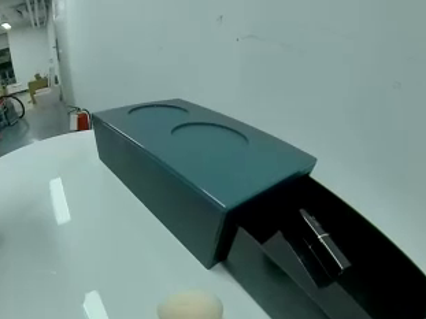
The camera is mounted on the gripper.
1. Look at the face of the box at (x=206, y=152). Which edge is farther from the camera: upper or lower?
upper
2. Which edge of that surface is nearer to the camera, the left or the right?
left
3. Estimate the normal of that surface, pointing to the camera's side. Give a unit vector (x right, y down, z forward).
x=0.14, y=-0.88, z=-0.46
